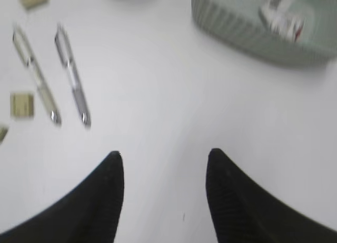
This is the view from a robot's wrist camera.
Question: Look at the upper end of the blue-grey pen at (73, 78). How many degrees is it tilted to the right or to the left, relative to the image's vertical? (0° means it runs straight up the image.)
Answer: To the left by 17°.

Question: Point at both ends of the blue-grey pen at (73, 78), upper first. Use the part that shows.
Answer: (57, 25) and (88, 127)

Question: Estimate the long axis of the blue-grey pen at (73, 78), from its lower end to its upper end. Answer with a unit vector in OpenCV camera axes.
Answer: x=-0.30, y=-0.95, z=0.04

